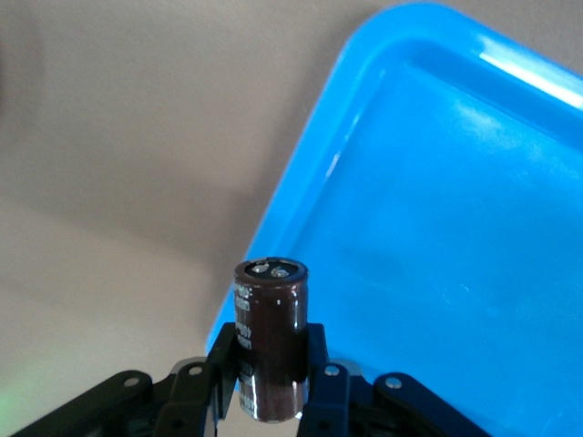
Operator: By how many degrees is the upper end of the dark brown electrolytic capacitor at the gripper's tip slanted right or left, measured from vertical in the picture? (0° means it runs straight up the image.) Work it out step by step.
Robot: Ends: upper 270,257; lower 274,422
Result: left by 1 degree
